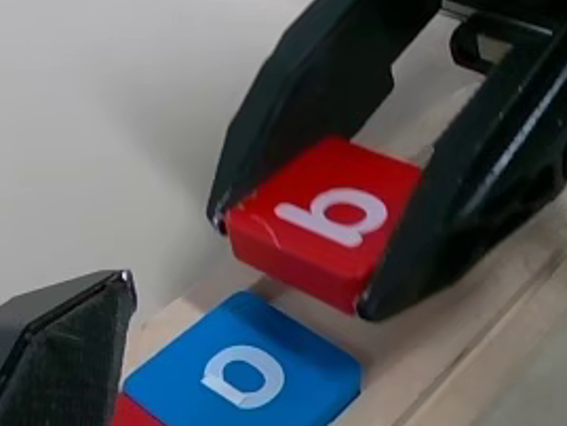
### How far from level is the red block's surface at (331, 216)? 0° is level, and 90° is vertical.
6°.

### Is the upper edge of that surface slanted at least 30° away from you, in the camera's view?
Yes.

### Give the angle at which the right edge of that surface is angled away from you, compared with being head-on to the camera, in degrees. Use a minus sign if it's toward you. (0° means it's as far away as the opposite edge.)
-7

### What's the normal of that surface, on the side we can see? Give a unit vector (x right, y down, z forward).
(-0.12, -0.75, -0.65)

